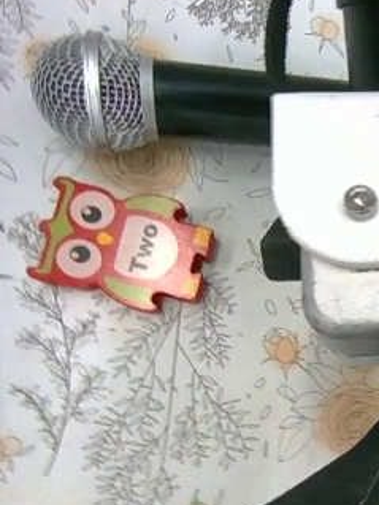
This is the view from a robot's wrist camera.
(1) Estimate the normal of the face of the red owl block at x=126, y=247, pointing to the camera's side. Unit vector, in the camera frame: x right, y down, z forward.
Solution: x=-0.08, y=-0.18, z=-0.98
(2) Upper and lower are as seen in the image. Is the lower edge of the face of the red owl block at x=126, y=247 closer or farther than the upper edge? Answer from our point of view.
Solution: Closer.
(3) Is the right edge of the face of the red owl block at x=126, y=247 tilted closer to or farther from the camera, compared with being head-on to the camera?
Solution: Closer.
